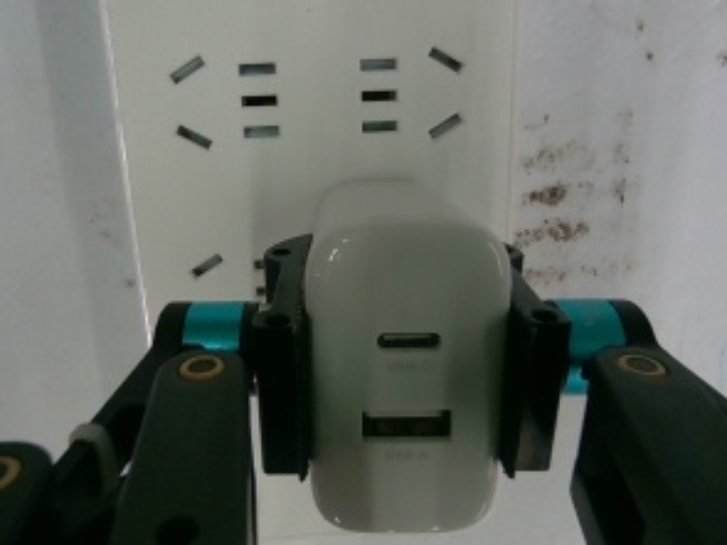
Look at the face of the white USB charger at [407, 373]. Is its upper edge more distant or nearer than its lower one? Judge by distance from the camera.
Nearer
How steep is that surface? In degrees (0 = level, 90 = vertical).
3 deg
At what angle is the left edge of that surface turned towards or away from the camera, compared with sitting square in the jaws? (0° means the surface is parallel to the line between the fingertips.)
0 deg
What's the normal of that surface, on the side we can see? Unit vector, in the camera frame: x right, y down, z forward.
(0.06, 0.29, -0.96)
